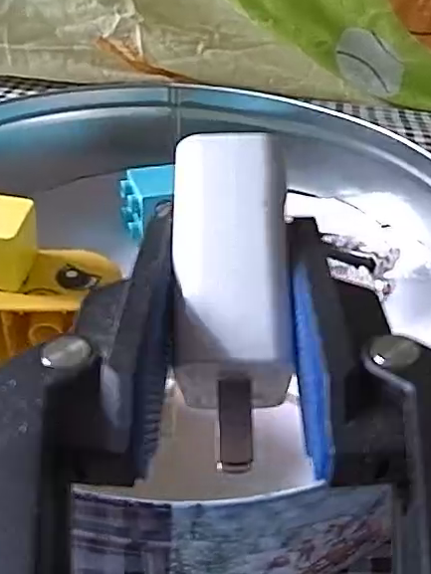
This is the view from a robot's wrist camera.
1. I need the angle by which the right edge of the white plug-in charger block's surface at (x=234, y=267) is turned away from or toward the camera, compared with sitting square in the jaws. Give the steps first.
Normal (right, down, forward): [-0.01, -0.34, -0.94]
Line between the fingertips: [1.00, 0.01, -0.01]
Result: 0 deg
